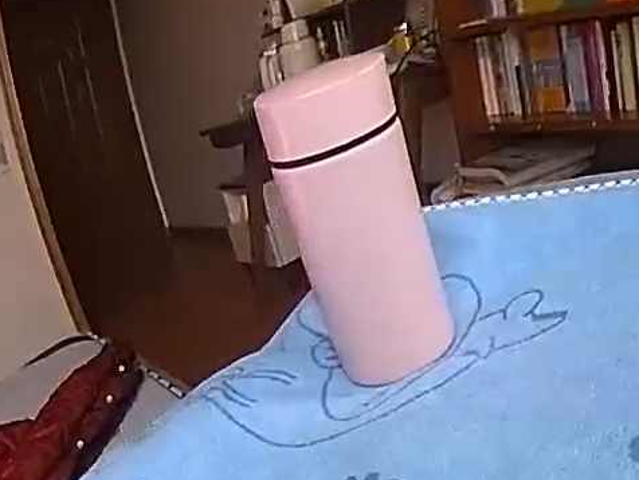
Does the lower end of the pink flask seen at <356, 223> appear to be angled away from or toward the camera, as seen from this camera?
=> Away from the camera
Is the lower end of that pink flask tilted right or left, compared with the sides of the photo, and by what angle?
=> Right by 15 degrees
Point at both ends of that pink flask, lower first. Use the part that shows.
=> <404, 379> and <317, 66>
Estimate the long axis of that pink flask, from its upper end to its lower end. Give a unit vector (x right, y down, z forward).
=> (0.32, 0.88, 0.36)
